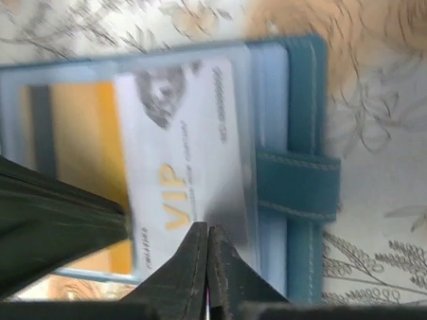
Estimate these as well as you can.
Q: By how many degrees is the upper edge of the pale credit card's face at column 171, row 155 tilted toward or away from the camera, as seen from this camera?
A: toward the camera by 11°
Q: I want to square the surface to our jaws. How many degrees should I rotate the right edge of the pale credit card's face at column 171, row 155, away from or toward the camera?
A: turn it away from the camera by 27°
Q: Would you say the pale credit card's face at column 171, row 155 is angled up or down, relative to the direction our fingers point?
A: up
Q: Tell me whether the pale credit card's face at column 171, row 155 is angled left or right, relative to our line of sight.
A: left
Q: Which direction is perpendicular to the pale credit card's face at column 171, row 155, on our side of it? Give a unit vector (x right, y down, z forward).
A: x=-0.46, y=0.16, z=-0.87
